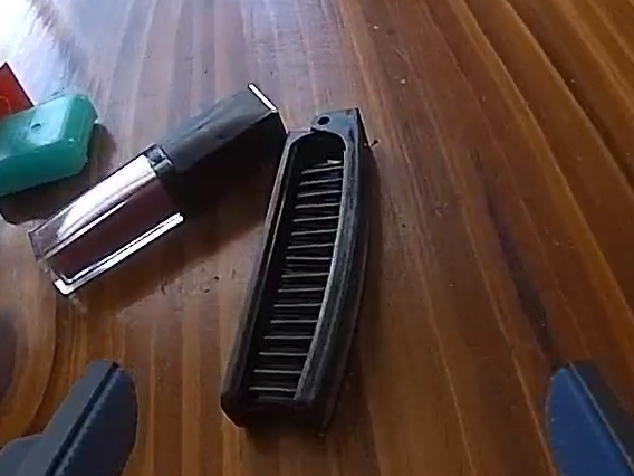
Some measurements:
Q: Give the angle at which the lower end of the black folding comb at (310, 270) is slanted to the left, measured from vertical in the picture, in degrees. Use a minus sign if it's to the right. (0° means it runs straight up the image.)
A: 9
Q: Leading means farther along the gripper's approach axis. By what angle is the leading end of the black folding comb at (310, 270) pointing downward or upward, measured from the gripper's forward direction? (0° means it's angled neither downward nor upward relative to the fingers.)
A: 33° up
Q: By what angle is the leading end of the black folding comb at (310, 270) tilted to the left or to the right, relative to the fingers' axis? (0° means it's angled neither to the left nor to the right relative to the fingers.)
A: 7° right
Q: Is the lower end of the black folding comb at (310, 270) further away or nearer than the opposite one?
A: Nearer
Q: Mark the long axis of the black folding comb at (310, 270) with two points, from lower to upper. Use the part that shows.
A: (284, 435) and (338, 105)
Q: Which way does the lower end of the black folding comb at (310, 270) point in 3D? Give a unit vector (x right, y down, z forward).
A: (-0.13, 0.78, -0.61)
